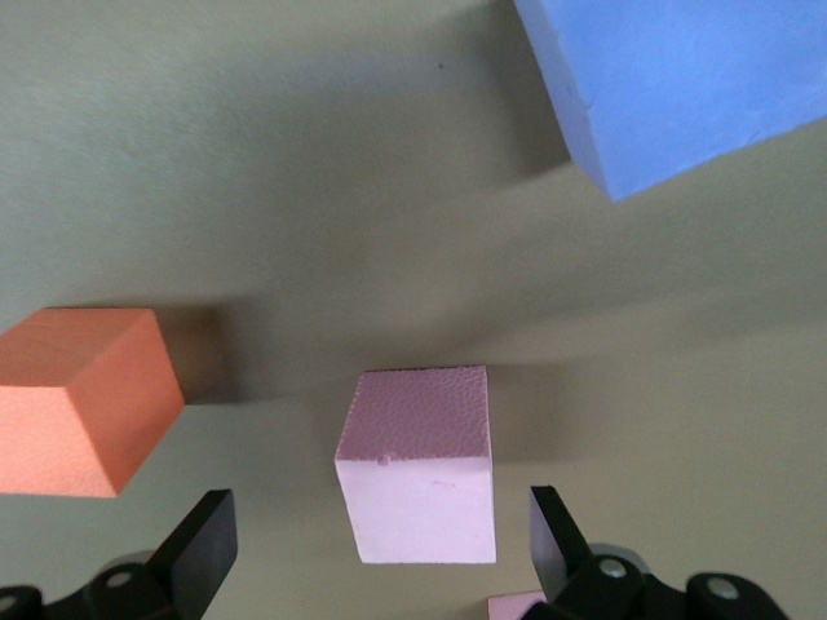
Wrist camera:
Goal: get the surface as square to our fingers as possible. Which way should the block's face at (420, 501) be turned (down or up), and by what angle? turn it up by 20 degrees
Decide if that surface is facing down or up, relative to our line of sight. down
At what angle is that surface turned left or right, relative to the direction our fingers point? left by 7 degrees
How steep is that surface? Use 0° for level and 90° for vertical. 3 degrees
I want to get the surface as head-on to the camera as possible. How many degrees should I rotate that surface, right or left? turn it right by 7 degrees
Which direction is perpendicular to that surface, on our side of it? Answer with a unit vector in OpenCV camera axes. x=-0.10, y=0.44, z=-0.89
